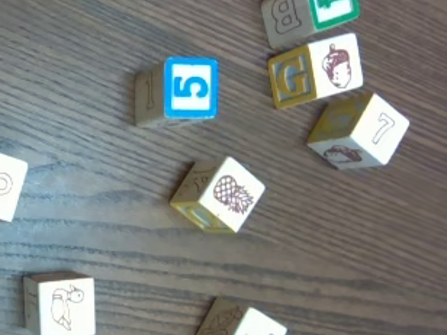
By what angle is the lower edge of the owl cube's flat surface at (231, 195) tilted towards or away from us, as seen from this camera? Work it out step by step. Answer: Normal (right, down, forward): x=0.60, y=-0.07, z=-0.80
Result: towards by 2°
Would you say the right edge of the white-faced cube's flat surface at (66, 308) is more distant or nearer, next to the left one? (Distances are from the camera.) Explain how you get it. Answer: Normal (right, down, forward): x=0.59, y=-0.06, z=-0.80
Result: more distant
